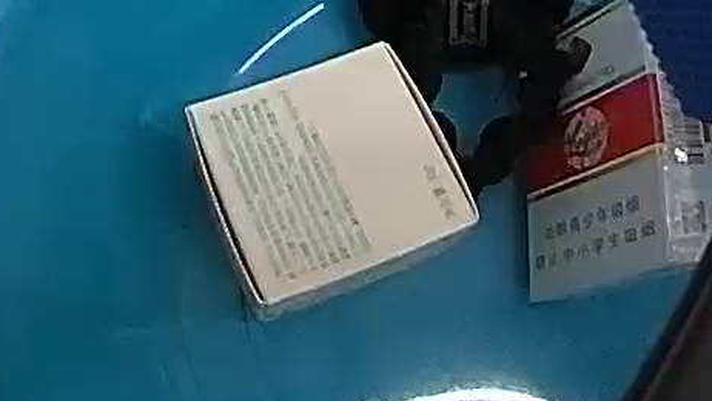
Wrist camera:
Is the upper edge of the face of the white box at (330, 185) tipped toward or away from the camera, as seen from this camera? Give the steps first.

Normal (right, down, forward): [0.10, -0.18, -0.98]
Result: away

